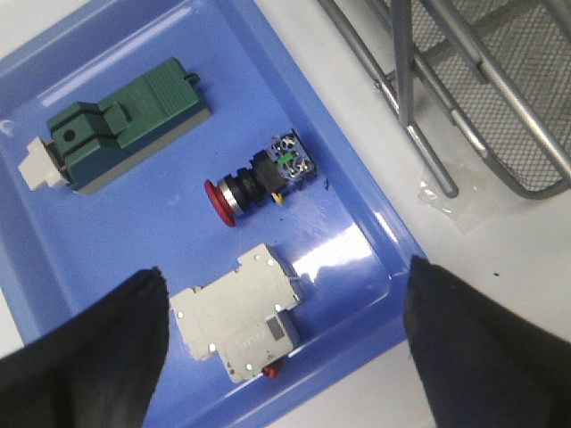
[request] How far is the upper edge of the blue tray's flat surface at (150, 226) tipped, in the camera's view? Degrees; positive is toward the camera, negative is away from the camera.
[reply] -8
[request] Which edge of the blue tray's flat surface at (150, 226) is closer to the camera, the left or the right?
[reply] Right.
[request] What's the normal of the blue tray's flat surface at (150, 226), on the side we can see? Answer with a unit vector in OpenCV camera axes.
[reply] [-0.15, -0.14, -0.98]
